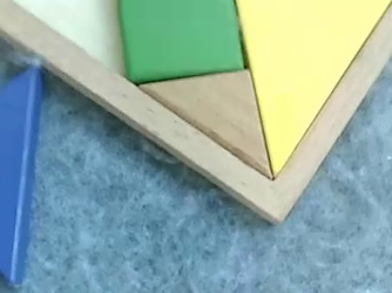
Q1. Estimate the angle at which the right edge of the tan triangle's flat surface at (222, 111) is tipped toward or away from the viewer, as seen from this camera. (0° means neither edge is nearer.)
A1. 5 degrees away from the viewer.

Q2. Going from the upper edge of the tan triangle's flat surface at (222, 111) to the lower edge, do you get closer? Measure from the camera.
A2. Yes.

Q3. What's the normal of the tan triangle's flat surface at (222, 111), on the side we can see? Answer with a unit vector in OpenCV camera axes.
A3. (0.04, -0.25, -0.97)

